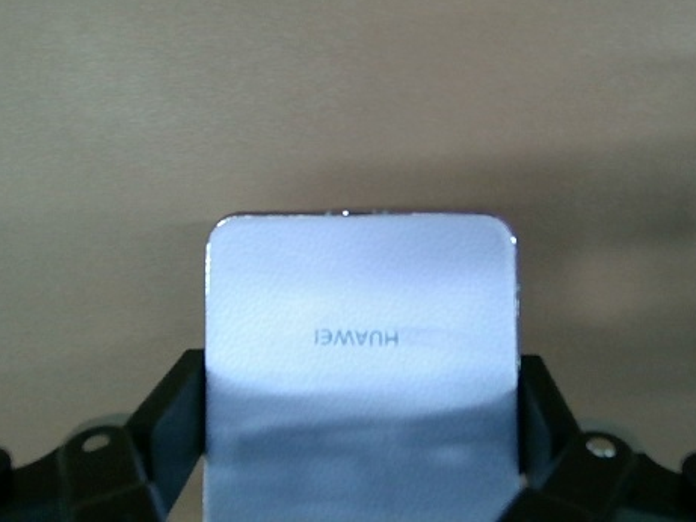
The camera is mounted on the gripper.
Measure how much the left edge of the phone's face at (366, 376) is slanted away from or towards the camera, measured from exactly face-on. Away by 5°
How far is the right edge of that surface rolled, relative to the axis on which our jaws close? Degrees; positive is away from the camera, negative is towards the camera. -1
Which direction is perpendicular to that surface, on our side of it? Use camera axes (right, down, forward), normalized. [-0.11, 0.06, -0.99]
